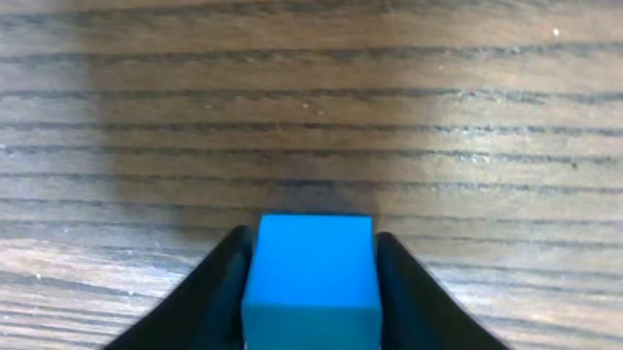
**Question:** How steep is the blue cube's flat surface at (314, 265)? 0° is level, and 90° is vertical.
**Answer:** 88 deg

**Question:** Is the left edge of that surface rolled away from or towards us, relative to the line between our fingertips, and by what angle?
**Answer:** Towards by 1 deg

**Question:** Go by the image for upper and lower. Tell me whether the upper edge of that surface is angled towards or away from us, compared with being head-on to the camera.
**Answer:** Away

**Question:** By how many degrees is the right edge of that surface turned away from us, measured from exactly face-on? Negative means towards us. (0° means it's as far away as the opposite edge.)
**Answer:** 3

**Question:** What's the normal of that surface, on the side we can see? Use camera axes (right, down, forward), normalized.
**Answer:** x=0.04, y=-0.84, z=-0.54

